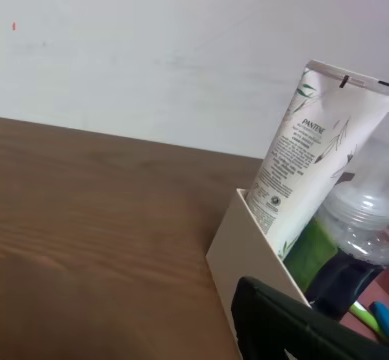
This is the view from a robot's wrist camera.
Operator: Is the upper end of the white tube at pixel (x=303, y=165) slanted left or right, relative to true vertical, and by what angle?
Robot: 0 degrees
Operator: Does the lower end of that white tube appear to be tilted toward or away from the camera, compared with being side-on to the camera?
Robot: away
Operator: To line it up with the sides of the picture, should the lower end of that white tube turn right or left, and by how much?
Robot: turn it right by 29 degrees
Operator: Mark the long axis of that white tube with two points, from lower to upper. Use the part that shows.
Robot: (x=257, y=247) and (x=358, y=68)
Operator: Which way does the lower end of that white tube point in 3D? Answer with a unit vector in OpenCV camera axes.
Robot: x=-0.33, y=0.88, z=0.34
